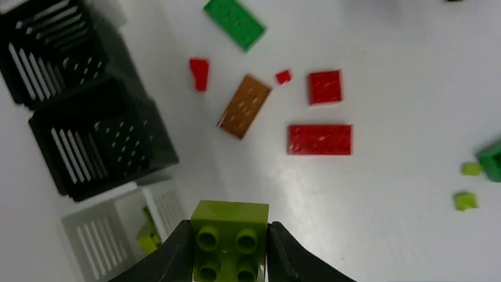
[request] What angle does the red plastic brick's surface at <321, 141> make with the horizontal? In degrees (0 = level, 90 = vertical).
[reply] 2 deg.
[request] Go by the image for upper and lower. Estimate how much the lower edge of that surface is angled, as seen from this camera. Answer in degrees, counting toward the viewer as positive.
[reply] 5
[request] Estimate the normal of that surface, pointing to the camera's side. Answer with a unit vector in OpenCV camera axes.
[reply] [-0.01, -0.10, -1.00]
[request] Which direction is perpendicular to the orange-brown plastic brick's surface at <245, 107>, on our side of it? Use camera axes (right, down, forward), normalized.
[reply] [0.02, -0.05, -1.00]
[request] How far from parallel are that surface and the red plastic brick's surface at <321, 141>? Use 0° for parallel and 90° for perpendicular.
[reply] 4 deg.
